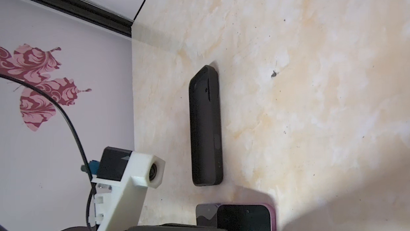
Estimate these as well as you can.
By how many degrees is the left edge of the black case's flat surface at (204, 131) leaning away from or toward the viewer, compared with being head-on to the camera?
away from the viewer by 64 deg

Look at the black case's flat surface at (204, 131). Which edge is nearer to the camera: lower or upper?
the lower edge

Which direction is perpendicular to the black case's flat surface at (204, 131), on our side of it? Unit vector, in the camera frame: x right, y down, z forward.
[-0.89, -0.12, -0.43]

